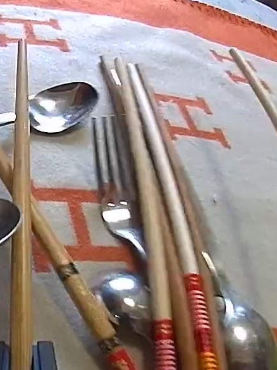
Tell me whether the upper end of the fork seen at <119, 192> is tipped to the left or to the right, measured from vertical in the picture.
left
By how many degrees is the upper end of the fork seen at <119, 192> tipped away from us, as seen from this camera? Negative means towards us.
37
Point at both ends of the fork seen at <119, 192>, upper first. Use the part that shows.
<98, 115> and <137, 269>
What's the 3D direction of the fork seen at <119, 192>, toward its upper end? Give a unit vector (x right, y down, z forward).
(-0.22, -0.79, 0.58)
